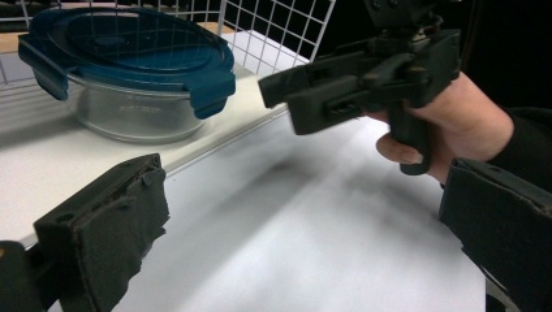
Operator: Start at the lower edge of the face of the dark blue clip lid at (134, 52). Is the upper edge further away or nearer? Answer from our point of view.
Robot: Further away
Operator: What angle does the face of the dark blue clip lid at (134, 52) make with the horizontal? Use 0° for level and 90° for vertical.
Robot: 3 degrees
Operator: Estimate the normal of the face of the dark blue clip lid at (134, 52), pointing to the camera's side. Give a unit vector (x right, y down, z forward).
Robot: (0.28, -0.71, -0.65)
